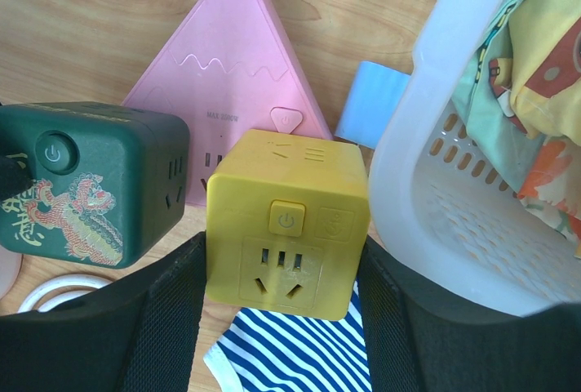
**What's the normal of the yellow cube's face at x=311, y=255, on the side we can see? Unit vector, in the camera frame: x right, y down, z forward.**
x=-0.10, y=0.36, z=-0.93

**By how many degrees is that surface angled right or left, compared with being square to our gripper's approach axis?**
5 deg left.

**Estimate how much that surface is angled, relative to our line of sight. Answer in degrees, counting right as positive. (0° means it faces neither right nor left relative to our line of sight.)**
-3

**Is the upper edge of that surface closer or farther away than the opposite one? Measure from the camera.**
Closer.

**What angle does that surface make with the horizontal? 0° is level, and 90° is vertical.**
11 deg.

